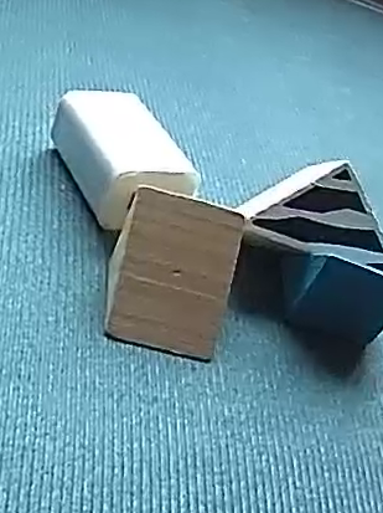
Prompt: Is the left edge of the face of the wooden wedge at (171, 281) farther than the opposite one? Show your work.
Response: Normal (right, down, forward): x=0.29, y=-0.04, z=-0.96
Result: no

